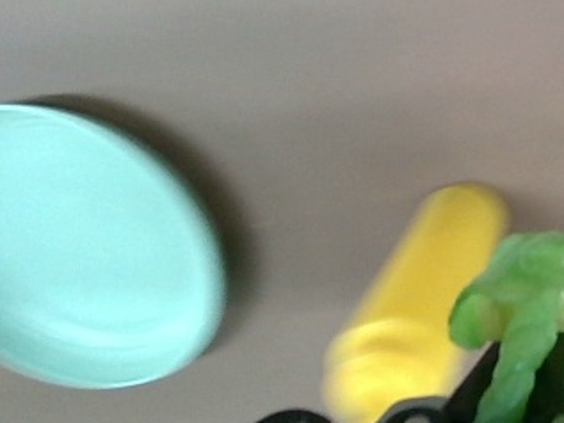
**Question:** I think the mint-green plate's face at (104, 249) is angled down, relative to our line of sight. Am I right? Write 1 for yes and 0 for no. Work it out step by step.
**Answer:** Normal (right, down, forward): [-0.41, 0.47, -0.78]
Result: 1

